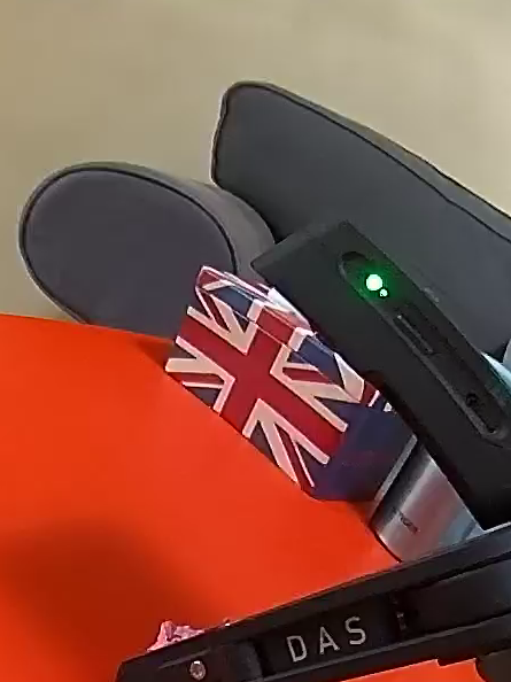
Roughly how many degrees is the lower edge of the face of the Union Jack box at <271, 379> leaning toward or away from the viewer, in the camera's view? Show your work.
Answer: Normal (right, down, forward): [-0.58, -0.10, -0.81]
Result: toward by 5°
